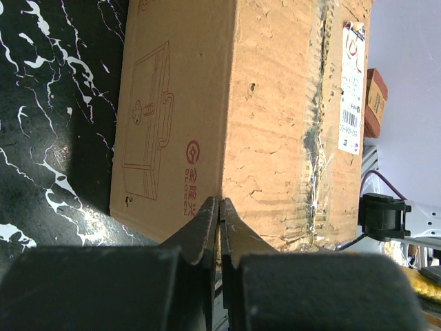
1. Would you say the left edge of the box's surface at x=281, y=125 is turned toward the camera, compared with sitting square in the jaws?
Yes.
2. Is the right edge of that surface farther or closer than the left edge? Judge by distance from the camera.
Farther.
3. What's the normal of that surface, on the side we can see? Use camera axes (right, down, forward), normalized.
x=0.65, y=0.03, z=-0.76
